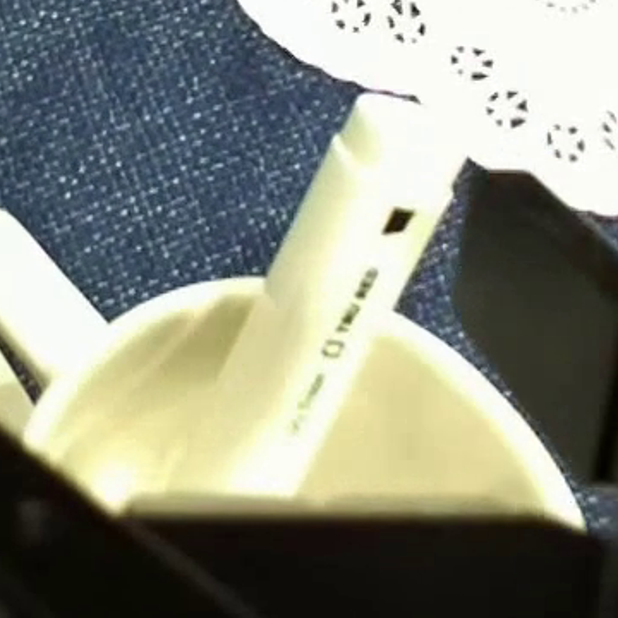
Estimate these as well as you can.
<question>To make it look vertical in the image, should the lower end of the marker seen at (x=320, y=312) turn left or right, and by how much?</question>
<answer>turn it 27 degrees right</answer>
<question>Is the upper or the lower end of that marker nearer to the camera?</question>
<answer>the upper end</answer>
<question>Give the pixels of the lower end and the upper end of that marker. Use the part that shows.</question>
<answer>(x=214, y=518) and (x=426, y=107)</answer>
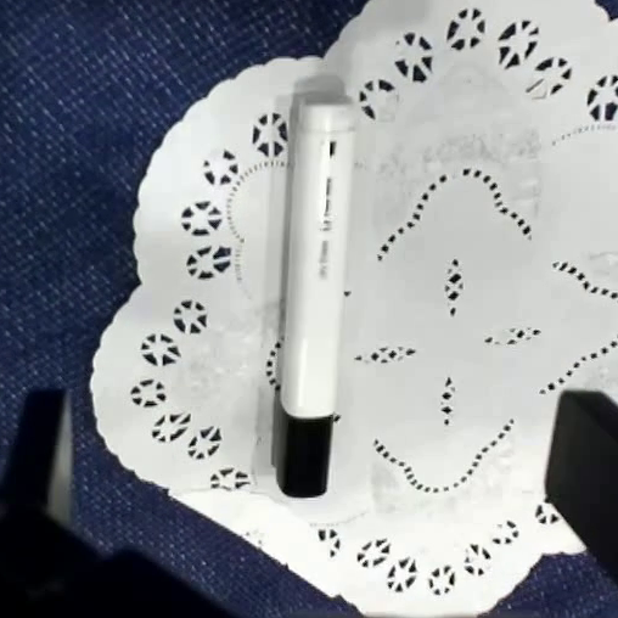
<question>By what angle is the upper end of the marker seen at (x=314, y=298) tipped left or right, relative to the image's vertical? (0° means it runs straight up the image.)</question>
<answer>3 degrees right</answer>
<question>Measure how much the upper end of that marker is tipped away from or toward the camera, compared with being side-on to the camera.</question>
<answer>25 degrees toward the camera</answer>
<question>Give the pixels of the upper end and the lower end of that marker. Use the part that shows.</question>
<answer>(x=324, y=95) and (x=303, y=497)</answer>
